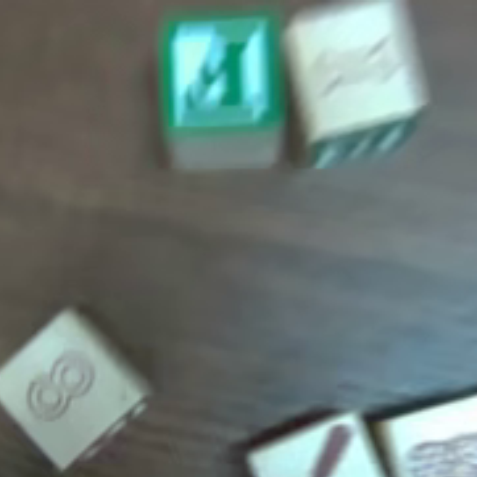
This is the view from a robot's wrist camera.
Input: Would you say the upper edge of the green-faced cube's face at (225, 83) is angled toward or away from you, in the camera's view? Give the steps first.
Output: Normal (right, down, forward): [-0.02, -0.23, -0.97]
Result: away
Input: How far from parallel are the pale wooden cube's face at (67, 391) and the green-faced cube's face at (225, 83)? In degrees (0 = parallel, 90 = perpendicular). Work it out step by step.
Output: Normal (right, down, forward): [-0.02, -0.22, -0.98]
Other normal: [-0.02, -0.23, -0.97]
Result: 1 degree
